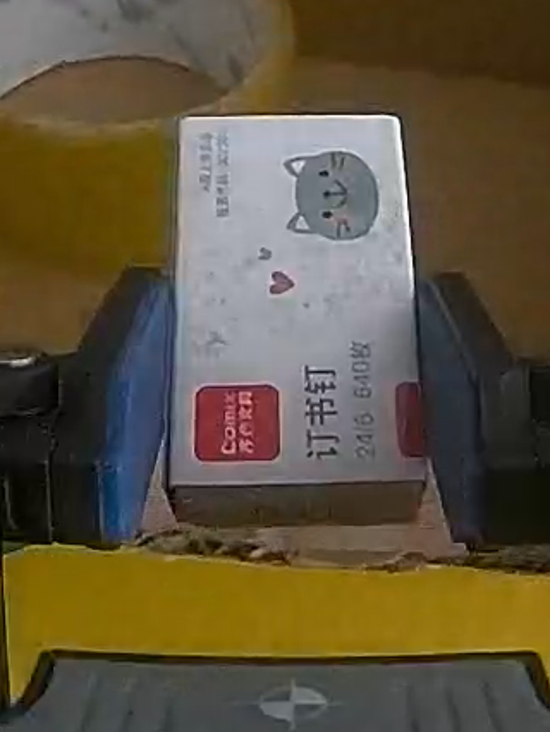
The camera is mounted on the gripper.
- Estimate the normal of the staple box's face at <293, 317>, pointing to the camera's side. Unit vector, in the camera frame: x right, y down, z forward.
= x=-0.03, y=-0.55, z=-0.84
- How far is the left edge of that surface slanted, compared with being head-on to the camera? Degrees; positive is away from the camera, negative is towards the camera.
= 2
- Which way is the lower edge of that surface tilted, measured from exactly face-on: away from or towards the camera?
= towards
